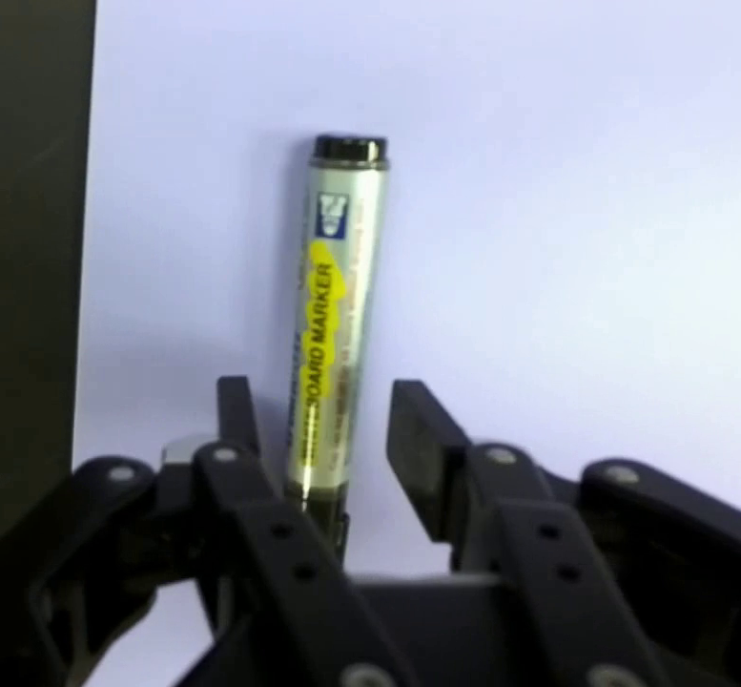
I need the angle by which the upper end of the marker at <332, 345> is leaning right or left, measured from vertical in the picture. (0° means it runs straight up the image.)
6 degrees right

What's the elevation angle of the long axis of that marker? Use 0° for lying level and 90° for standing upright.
3 degrees

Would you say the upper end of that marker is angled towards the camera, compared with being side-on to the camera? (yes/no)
yes

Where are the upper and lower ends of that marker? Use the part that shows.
<352, 135> and <312, 552>

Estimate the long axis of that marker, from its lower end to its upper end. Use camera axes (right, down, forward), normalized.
(0.10, -0.95, -0.28)

